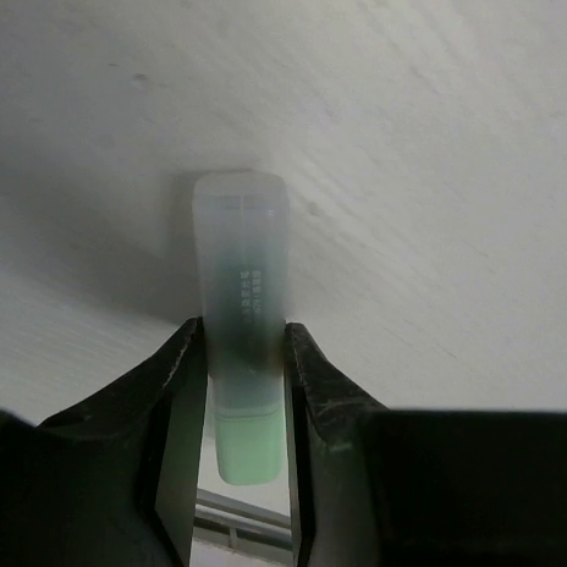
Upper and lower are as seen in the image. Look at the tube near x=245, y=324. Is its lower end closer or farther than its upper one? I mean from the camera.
Farther.
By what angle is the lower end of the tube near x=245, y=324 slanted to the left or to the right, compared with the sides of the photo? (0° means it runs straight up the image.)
Right by 3°.
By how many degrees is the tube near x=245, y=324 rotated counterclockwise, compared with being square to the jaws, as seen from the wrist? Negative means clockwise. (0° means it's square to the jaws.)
1
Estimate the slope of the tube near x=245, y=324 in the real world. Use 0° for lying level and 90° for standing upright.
8°.
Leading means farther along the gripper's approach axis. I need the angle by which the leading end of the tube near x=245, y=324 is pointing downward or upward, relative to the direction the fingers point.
Up by 68°.
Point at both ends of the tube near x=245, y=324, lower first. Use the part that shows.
x=254, y=485 and x=237, y=171
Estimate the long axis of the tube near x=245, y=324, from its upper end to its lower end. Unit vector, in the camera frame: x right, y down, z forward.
(0.01, 0.87, 0.49)
